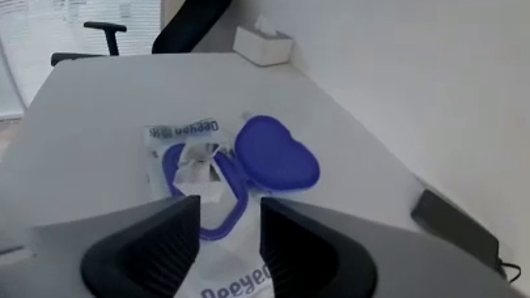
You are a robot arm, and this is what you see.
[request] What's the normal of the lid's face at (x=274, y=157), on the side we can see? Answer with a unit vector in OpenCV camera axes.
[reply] [0.05, -0.60, -0.80]
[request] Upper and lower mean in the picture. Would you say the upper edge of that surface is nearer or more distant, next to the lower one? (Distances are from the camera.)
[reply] more distant
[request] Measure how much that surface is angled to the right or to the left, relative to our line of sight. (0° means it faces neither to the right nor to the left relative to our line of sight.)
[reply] 6 degrees right
